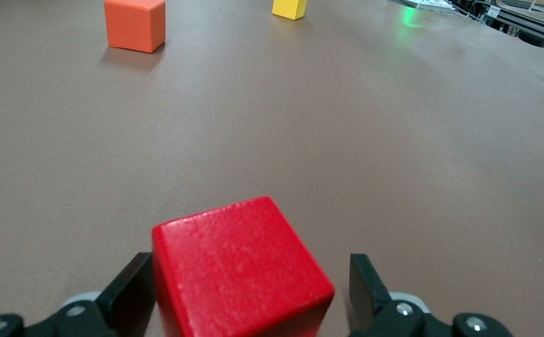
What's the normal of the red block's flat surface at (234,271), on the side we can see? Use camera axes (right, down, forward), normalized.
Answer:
[0.18, -0.76, -0.63]
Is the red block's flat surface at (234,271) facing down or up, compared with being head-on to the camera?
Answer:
Up.
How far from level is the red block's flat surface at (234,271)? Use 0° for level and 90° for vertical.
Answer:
1 degree.
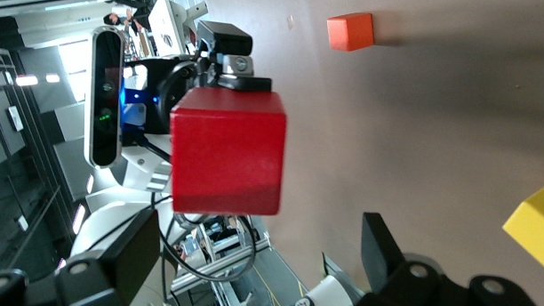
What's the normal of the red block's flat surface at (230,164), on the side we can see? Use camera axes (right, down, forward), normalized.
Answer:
[-0.02, 0.37, -0.93]
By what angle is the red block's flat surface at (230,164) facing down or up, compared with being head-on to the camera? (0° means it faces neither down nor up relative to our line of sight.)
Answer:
Down by 24 degrees.
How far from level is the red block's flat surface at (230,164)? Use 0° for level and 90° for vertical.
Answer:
65 degrees.
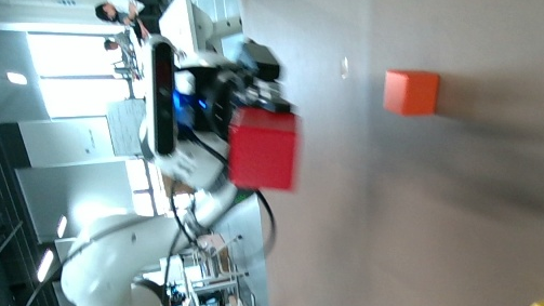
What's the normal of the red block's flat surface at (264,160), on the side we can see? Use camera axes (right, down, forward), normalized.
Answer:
[-0.09, 0.29, -0.95]
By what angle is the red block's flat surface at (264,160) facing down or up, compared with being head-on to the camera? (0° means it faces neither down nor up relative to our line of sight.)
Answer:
Down by 18 degrees.
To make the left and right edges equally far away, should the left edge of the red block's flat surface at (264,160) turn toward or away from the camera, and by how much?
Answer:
Turn it toward the camera by 6 degrees.
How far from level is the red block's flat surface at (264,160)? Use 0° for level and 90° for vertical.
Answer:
68 degrees.
